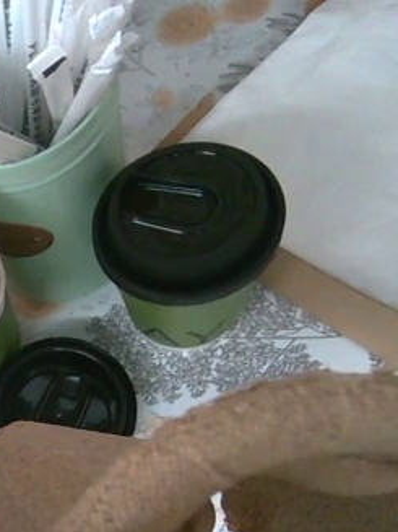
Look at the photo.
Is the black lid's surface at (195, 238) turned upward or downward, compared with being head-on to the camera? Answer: Up.
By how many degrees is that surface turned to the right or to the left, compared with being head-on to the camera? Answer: Right by 2°.
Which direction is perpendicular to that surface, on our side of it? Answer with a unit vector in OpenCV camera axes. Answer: (0.03, -0.46, -0.89)
